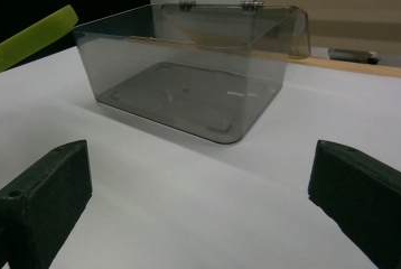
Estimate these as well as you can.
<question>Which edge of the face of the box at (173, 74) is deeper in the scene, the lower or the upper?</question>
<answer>Lower</answer>
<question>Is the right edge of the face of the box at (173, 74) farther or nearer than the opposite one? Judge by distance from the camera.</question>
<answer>Nearer</answer>
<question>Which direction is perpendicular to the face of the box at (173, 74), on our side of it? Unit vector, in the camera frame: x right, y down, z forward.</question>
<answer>(-0.51, 0.53, -0.67)</answer>
